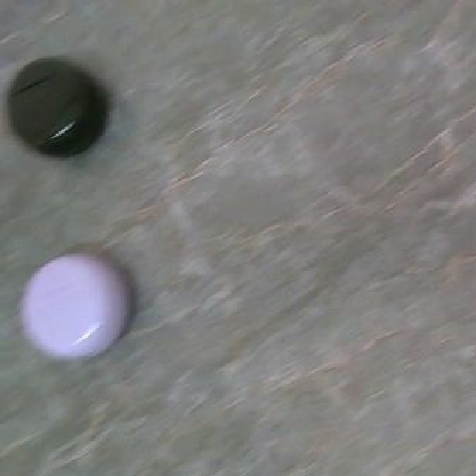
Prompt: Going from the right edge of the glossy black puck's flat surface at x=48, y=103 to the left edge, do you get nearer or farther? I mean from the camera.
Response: farther

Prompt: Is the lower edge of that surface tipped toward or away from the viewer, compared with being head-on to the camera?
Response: toward

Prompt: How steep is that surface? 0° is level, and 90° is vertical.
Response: 2°

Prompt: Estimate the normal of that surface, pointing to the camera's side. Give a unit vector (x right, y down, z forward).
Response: x=-0.53, y=-0.21, z=-0.82

